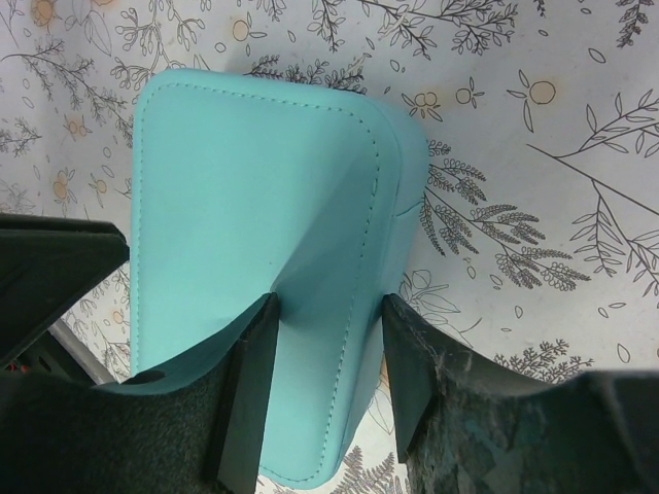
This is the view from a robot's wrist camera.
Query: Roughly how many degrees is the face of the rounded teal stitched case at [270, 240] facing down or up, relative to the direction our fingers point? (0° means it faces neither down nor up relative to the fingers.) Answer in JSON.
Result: {"direction": "up", "degrees": 36}
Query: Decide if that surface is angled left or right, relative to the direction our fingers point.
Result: left
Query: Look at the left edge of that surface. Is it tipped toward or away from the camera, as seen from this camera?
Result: away
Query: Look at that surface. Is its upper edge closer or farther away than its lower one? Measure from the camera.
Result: closer
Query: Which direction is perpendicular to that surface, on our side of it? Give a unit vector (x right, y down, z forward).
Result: [-0.38, 0.22, -0.90]
